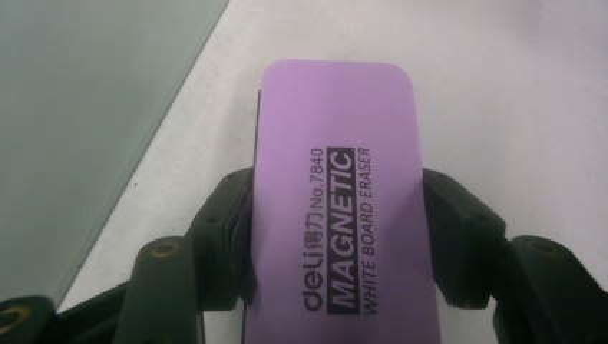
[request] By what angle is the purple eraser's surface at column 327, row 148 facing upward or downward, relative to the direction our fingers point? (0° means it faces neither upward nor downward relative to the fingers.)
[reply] 33 degrees upward
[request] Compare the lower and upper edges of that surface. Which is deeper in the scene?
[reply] the upper edge
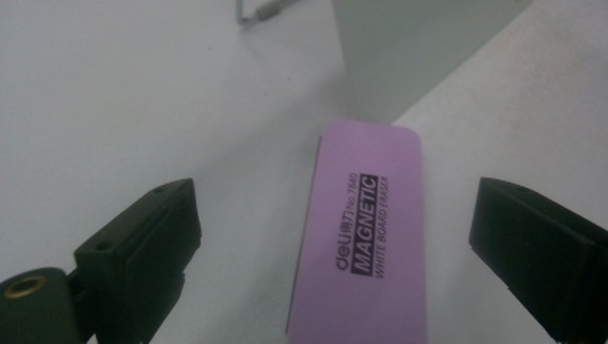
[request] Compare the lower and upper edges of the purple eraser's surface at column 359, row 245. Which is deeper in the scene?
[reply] the upper edge
